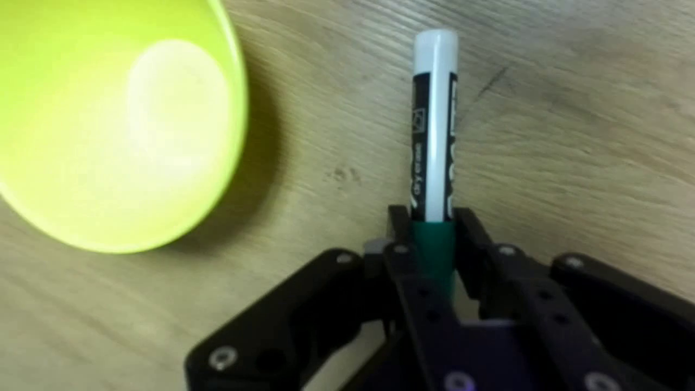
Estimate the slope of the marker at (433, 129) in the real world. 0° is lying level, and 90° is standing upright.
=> 10 deg
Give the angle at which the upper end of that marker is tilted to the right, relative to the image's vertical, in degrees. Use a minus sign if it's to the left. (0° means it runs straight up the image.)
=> 2
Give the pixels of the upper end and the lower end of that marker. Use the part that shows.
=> (437, 29) and (429, 221)
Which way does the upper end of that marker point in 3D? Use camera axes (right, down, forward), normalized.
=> (0.04, -1.00, -0.01)
